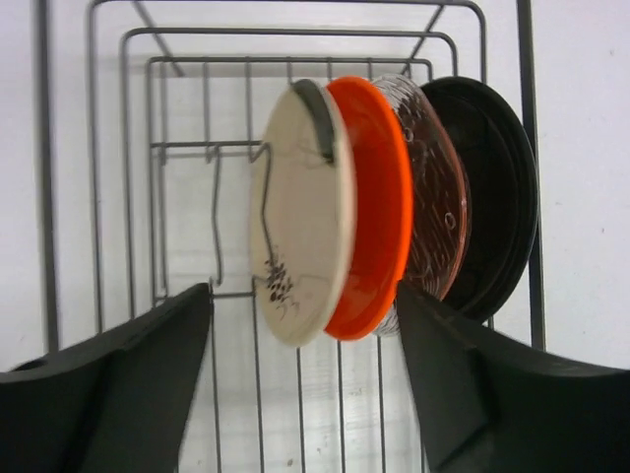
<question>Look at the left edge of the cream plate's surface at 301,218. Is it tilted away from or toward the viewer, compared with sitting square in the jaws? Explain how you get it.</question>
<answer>Normal (right, down, forward): x=-0.85, y=-0.01, z=-0.52
Line between the fingertips: x=1.00, y=-0.01, z=-0.01
Result: Away</answer>
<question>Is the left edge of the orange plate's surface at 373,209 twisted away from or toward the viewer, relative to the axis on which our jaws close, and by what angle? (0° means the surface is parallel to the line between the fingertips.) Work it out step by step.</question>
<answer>Normal (right, down, forward): x=-0.87, y=-0.01, z=-0.49
Line between the fingertips: x=1.00, y=-0.01, z=-0.01
Result: Away by 60 degrees</answer>
